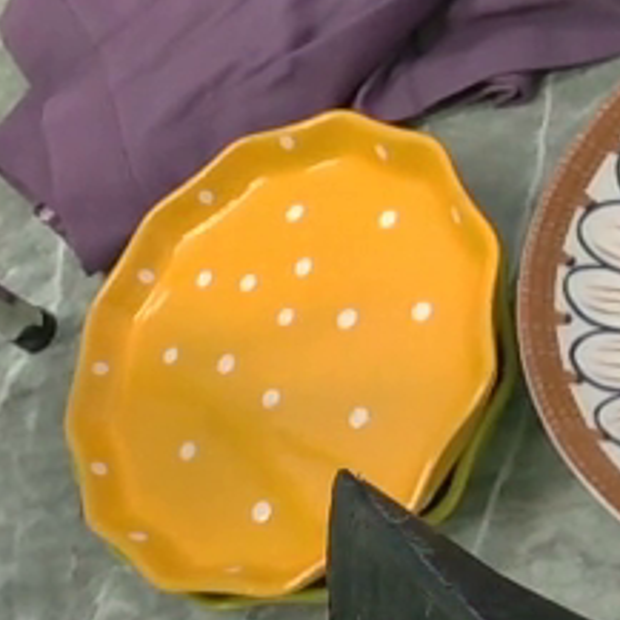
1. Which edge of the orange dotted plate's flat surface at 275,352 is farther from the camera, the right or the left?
Left.
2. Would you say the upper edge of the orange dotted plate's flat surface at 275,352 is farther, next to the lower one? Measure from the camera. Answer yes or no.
Yes.
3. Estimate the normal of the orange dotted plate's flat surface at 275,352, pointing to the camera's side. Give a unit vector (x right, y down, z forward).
(-0.54, -0.38, -0.75)
